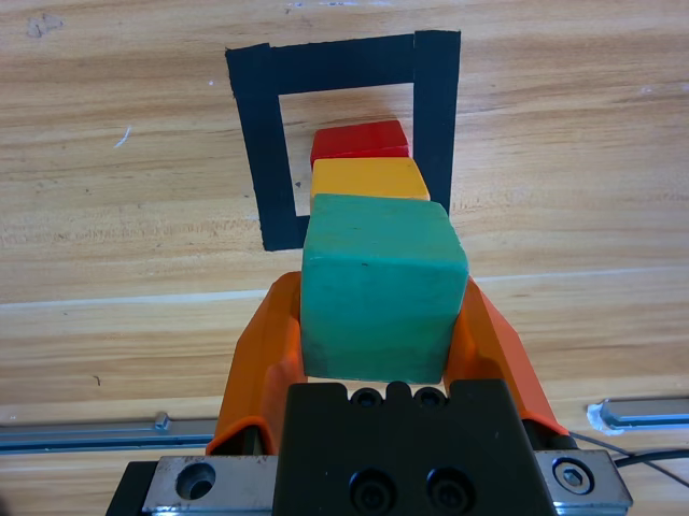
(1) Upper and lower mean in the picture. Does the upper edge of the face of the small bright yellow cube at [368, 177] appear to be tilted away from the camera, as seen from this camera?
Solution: Yep
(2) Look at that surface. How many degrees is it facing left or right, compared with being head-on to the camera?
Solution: 4° right
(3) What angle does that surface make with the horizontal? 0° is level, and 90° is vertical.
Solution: 88°
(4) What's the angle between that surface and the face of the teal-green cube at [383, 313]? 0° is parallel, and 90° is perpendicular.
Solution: 87°
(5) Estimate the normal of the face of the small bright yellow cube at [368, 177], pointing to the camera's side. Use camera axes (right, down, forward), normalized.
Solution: [0.00, -0.84, -0.54]
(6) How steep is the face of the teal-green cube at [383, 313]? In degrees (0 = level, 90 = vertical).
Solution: 2°
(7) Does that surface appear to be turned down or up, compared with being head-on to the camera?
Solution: Down
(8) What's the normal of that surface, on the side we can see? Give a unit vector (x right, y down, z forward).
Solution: [-0.03, 0.50, -0.87]
